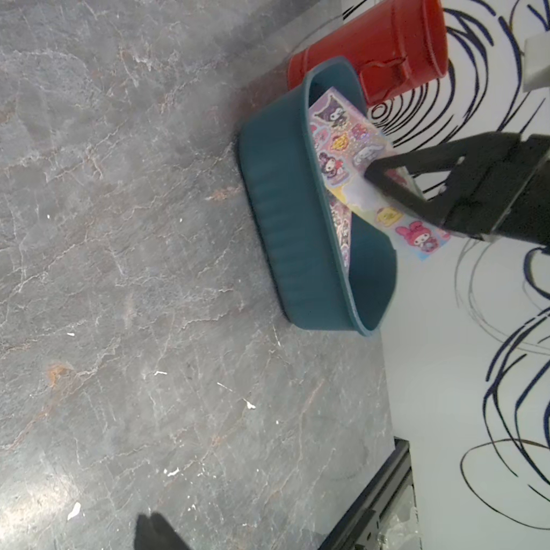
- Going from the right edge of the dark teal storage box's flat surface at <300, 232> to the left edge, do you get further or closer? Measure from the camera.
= further
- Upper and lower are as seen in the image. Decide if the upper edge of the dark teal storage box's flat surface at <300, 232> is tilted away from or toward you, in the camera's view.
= toward
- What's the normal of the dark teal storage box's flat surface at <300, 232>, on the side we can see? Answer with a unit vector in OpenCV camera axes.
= [-0.47, 0.42, -0.78]
